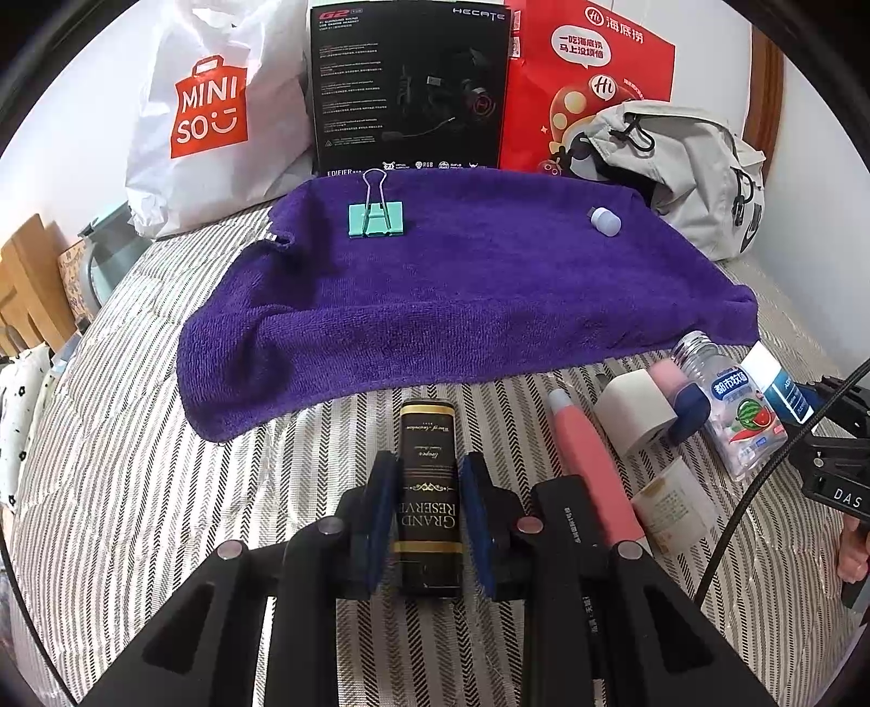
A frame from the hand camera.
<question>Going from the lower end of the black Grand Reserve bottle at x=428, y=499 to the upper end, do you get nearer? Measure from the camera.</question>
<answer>No.</answer>
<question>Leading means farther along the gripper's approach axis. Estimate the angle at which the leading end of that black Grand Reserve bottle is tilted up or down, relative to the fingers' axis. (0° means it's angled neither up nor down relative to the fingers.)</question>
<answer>Up by 41 degrees.</answer>
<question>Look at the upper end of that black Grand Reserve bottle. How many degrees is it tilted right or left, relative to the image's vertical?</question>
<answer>Right by 1 degree.</answer>
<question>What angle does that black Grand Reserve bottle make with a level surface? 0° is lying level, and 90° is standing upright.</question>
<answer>5 degrees.</answer>
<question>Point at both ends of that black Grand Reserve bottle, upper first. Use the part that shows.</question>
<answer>x=429, y=399 and x=426, y=597</answer>
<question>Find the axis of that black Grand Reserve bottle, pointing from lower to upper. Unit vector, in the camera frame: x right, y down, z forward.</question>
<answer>(0.00, -0.79, 0.61)</answer>
